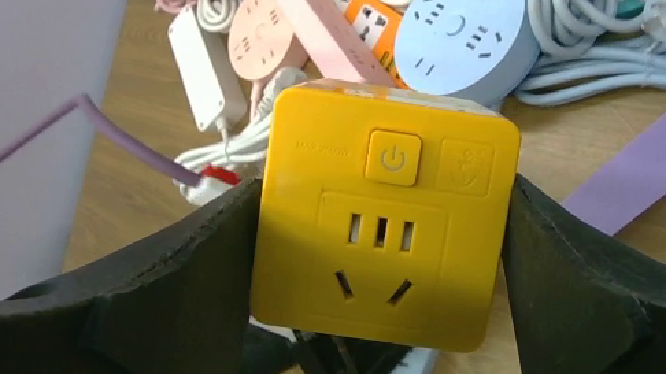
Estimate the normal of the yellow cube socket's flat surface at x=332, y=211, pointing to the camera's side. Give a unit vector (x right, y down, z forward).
x=-0.12, y=0.17, z=-0.98
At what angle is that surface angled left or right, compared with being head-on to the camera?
7 deg left
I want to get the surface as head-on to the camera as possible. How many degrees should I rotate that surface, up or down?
turn it 13 deg up
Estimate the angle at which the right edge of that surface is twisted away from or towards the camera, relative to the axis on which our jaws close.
0 deg
